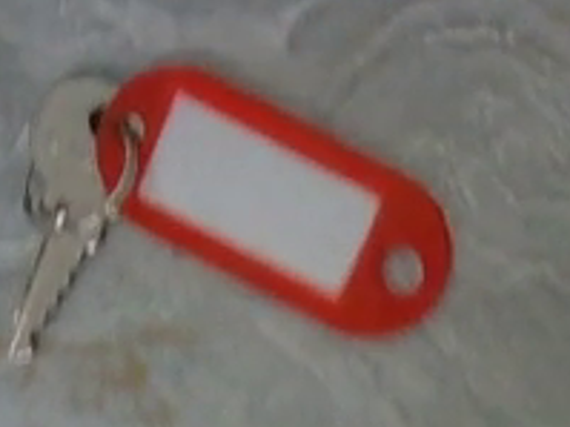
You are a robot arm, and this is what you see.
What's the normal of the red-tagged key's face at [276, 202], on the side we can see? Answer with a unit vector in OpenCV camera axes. x=-0.28, y=-0.04, z=-0.96
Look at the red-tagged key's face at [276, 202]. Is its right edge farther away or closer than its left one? closer
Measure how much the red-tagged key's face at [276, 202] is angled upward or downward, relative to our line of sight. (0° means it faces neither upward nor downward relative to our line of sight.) up by 3 degrees
